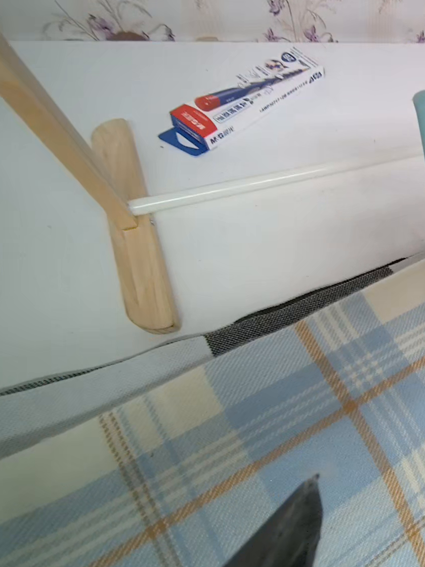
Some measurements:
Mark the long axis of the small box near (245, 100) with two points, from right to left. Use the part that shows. (316, 55) and (168, 148)
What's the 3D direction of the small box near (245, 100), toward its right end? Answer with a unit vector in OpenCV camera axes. [0.68, -0.71, 0.15]
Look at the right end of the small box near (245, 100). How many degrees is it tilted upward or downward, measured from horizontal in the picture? Up by 32 degrees
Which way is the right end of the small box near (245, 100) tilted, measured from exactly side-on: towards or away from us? Away
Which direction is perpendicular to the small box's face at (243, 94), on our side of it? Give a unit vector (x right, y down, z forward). [-0.26, -0.45, -0.85]
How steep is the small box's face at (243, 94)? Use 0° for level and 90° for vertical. 1 degree
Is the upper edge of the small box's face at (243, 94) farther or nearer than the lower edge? Farther
